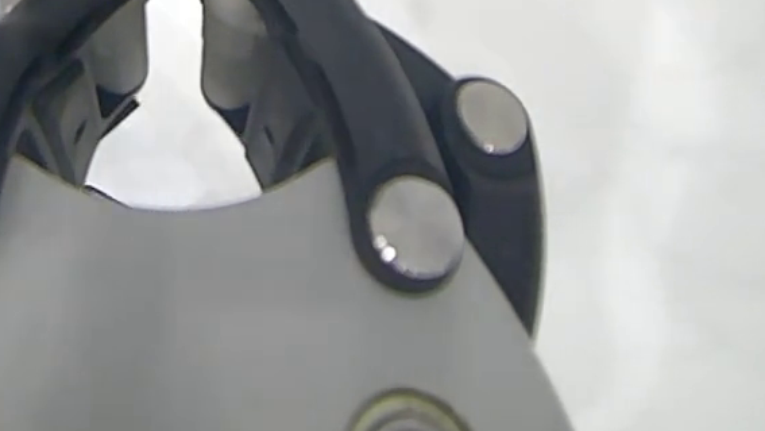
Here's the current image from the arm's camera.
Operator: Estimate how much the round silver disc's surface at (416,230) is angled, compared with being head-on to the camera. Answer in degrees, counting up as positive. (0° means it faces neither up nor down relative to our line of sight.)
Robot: 18
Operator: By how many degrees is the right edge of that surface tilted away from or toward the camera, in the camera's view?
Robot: away from the camera by 19°
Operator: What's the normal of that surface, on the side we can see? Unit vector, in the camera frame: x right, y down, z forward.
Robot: (0.28, -0.30, -0.91)
